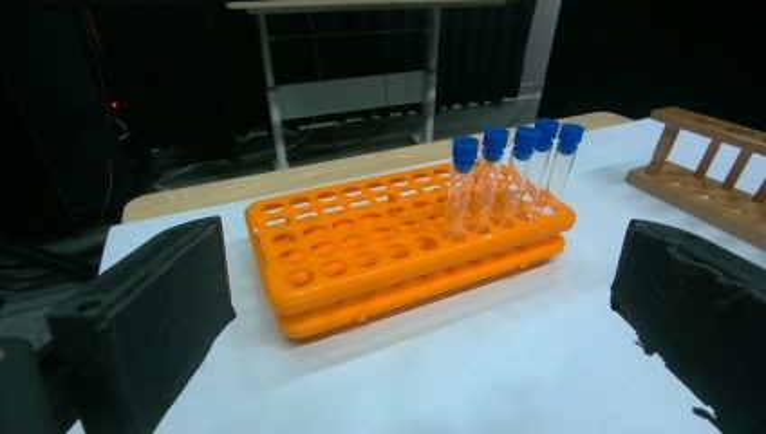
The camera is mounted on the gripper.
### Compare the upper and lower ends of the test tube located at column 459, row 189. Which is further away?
Lower.

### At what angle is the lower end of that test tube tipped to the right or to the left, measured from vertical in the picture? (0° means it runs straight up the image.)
Left by 8°.

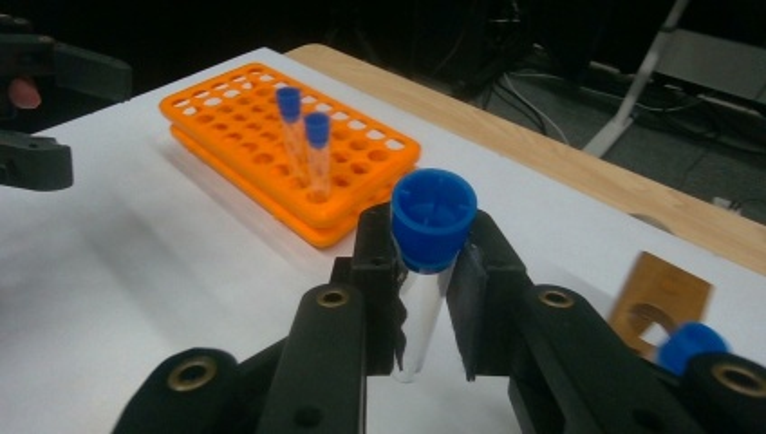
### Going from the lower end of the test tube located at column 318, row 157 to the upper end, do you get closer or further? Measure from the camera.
Closer.

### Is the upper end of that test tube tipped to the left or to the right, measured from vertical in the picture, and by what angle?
Left by 3°.

